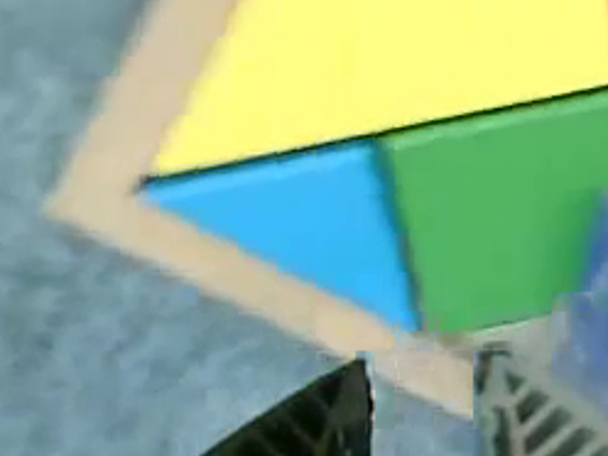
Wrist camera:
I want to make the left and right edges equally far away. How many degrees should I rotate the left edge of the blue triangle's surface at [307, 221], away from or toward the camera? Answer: turn it 4° toward the camera
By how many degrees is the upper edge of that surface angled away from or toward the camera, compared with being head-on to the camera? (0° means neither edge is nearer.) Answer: 31° toward the camera
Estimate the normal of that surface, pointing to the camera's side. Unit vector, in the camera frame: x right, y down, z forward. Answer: x=-0.07, y=0.53, z=-0.85
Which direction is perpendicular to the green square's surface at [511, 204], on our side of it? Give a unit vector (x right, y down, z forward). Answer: x=-0.07, y=0.50, z=-0.86
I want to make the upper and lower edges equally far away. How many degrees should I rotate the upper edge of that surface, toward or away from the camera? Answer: turn it 29° away from the camera
